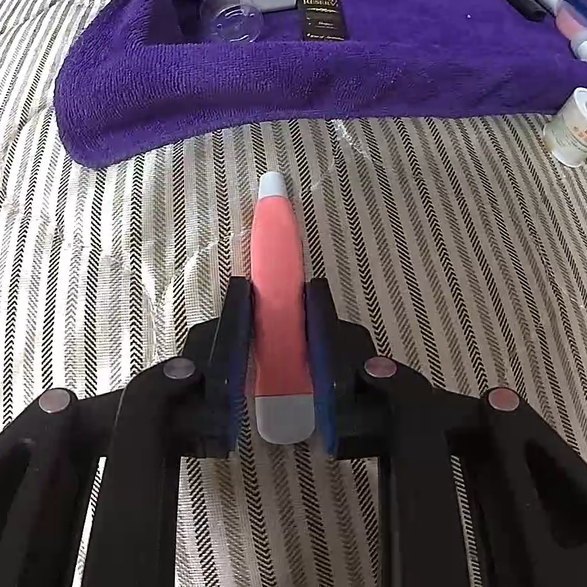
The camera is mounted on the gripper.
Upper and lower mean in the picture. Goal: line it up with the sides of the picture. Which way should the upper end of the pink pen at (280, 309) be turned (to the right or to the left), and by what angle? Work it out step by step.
Ends: upper (274, 172); lower (285, 444)
Result: turn it 2° to the right
